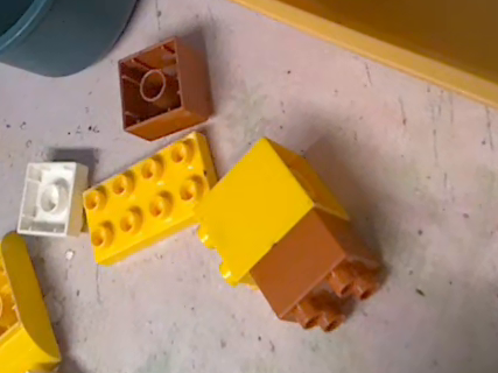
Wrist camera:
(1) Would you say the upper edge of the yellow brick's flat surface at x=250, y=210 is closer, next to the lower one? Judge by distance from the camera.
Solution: no
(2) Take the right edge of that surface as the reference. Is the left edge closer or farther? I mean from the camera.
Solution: farther
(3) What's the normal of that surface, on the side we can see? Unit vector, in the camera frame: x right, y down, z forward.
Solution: [-0.49, -0.18, -0.85]
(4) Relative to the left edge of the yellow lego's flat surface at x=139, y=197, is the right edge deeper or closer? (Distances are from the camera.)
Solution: closer
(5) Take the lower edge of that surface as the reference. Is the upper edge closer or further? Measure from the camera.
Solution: further
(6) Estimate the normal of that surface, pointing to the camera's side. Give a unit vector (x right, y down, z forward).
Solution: [-0.49, -0.17, -0.85]
